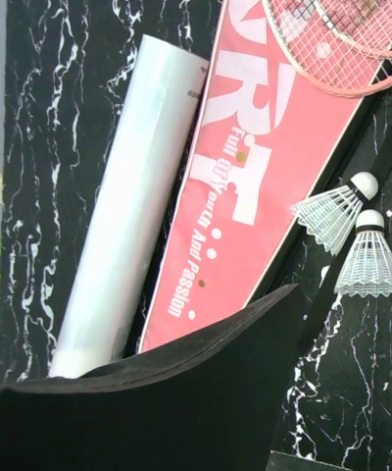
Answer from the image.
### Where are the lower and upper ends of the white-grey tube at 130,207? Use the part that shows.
83,377 and 176,47

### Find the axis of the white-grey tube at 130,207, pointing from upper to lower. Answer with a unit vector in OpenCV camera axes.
(-0.25, 0.94, 0.24)

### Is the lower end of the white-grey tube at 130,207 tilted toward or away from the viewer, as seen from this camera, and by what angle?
Away by 14 degrees

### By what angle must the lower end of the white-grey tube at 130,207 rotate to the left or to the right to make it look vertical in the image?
Turn it right by 16 degrees

